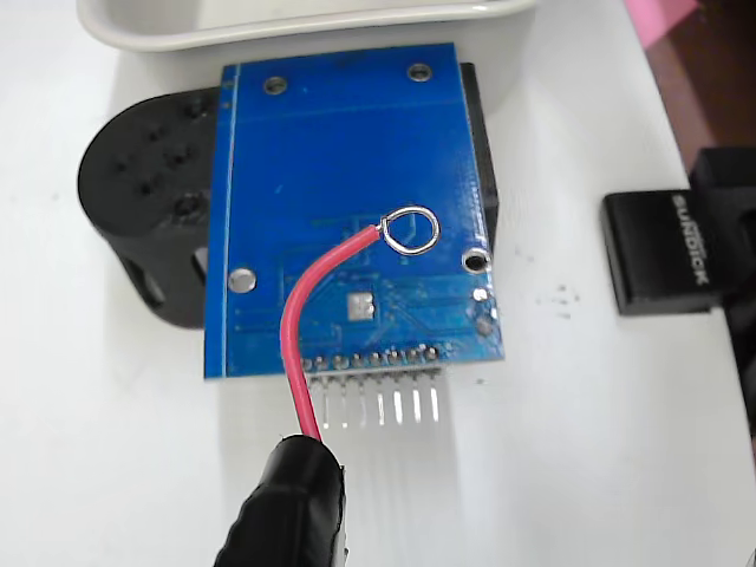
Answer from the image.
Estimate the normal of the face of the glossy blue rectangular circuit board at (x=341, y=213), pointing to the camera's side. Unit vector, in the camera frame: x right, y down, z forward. [-0.02, -0.51, -0.86]
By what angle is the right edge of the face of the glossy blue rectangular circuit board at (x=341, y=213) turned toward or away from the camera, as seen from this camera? toward the camera by 4 deg
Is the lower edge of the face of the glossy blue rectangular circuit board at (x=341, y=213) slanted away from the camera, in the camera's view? no
